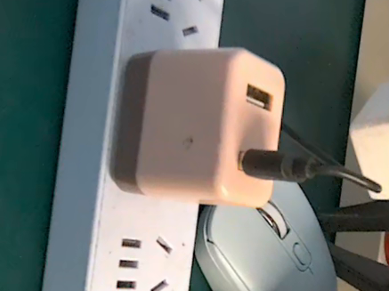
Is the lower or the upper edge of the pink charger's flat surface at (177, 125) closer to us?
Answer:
the lower edge
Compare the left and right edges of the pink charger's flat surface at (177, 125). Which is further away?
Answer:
the left edge
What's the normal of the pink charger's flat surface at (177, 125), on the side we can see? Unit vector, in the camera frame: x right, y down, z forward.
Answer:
(-0.62, -0.16, -0.77)
